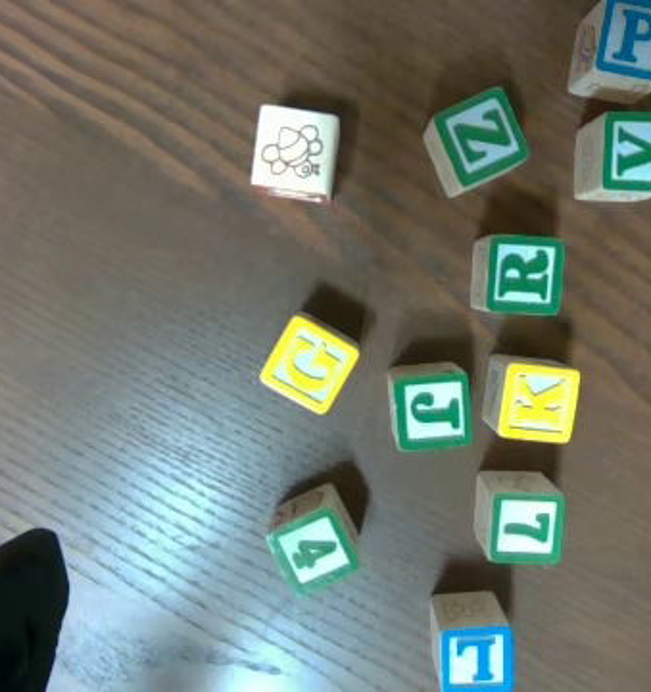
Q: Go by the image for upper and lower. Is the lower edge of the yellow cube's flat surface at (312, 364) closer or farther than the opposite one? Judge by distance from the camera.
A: Farther
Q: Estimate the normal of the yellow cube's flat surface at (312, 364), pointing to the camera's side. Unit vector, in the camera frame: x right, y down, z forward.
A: x=-0.01, y=0.13, z=-0.99
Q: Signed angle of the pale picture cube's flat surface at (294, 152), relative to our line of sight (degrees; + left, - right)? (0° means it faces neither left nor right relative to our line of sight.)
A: 5
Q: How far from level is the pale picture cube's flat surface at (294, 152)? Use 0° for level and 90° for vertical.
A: 1°
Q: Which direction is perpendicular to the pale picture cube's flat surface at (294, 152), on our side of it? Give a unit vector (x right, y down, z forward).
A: x=-0.04, y=0.10, z=-0.99
